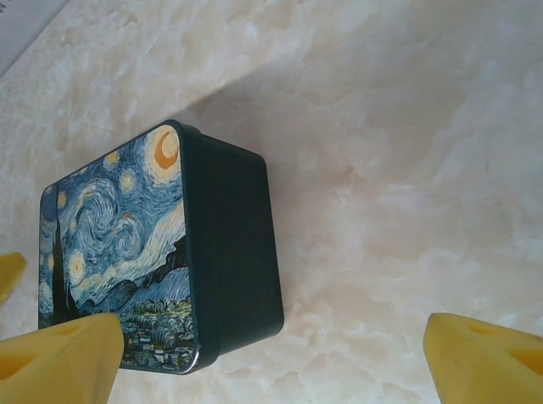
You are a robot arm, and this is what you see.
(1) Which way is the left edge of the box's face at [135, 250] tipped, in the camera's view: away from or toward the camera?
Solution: Away from the camera
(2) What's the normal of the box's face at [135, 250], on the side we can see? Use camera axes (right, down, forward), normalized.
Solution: (-0.57, -0.09, -0.82)
